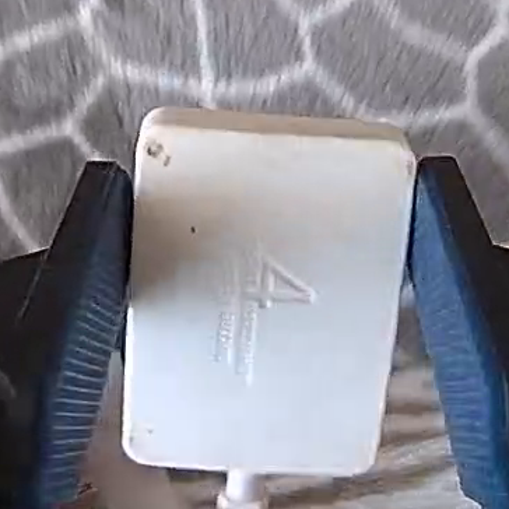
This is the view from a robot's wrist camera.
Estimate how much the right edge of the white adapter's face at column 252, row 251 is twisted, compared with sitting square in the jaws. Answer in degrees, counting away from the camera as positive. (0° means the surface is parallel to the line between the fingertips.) -2
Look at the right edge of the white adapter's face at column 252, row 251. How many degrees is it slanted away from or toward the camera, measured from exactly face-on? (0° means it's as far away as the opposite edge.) Toward by 3°
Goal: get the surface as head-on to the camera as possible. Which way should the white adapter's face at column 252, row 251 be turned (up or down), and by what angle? Turn it up by 21°
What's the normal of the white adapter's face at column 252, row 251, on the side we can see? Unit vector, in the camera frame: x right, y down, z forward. [-0.04, 0.36, -0.93]
